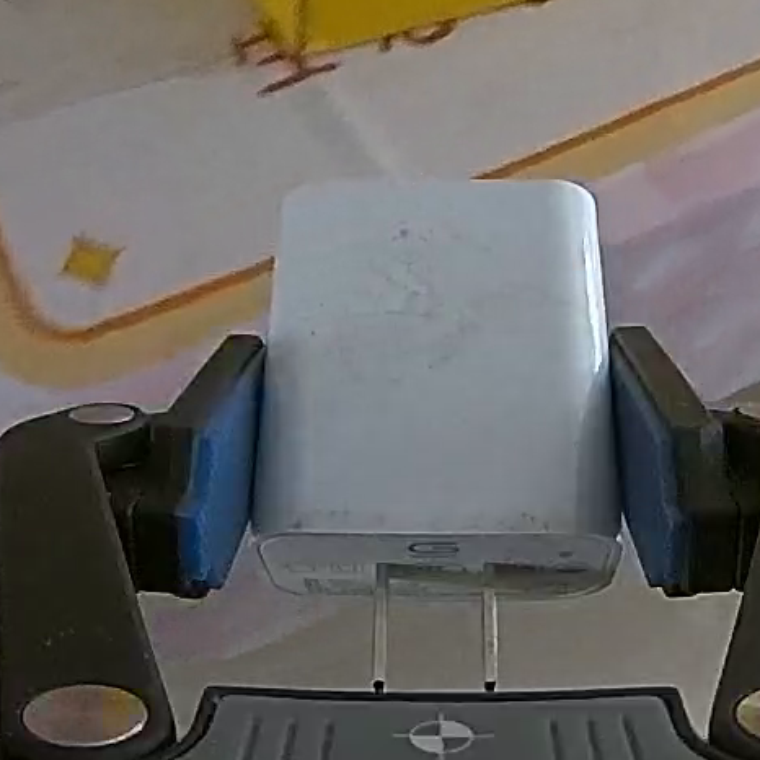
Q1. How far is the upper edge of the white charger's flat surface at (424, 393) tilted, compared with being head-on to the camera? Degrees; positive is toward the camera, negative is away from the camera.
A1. -26

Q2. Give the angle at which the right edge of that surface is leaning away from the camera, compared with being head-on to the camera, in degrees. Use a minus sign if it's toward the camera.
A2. -3

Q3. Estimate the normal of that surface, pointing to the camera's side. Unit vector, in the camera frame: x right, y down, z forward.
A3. (-0.08, -0.45, -0.89)

